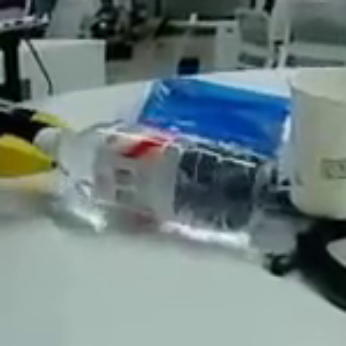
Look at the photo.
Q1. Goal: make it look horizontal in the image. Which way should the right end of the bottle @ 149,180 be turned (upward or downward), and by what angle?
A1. turn it up by 13 degrees

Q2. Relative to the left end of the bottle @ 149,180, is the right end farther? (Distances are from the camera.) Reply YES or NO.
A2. NO

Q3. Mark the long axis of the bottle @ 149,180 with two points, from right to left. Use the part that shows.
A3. 266,208 and 32,154

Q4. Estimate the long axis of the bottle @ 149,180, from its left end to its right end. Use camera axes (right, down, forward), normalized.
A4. [0.87, 0.20, -0.44]

